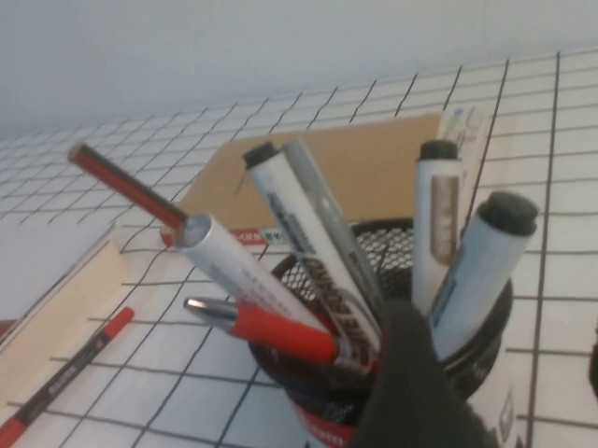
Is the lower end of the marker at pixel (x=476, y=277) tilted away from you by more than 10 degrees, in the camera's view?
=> yes
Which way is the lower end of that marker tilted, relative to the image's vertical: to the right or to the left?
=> left
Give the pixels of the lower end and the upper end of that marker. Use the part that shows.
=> (x=436, y=357) and (x=517, y=195)
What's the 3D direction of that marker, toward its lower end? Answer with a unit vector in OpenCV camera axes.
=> x=-0.21, y=0.82, z=0.53
